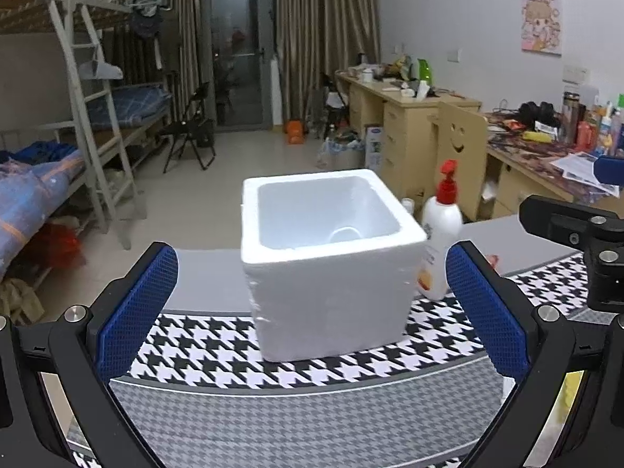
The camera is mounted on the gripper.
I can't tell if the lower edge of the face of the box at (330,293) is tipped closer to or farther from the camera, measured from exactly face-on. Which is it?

Farther.

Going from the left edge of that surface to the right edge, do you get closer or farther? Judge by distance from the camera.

Farther.

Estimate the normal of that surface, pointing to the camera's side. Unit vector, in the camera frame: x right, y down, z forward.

[0.17, 0.55, -0.82]

